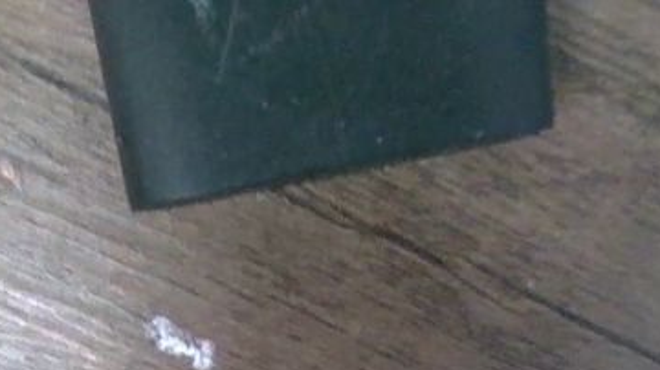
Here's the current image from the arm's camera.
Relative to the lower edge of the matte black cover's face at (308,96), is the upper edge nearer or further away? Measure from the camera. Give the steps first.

Normal (right, down, forward): [0.03, -0.08, -1.00]
Result: Further away.

